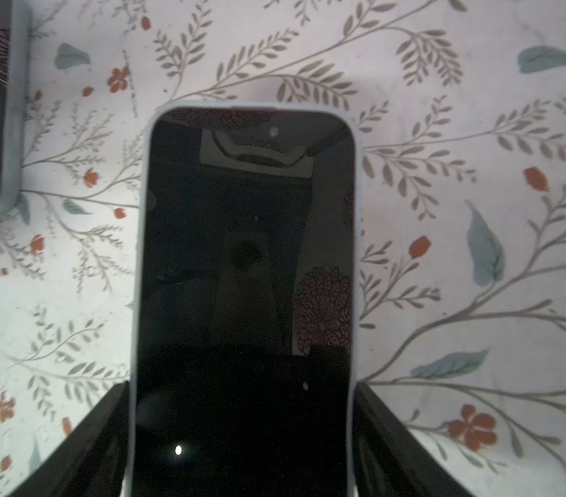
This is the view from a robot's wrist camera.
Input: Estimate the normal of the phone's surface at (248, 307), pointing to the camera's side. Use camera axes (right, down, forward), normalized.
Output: [0.13, -0.06, -0.99]
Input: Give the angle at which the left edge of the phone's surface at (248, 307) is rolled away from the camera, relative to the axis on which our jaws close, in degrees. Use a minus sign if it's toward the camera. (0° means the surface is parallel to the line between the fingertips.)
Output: 2
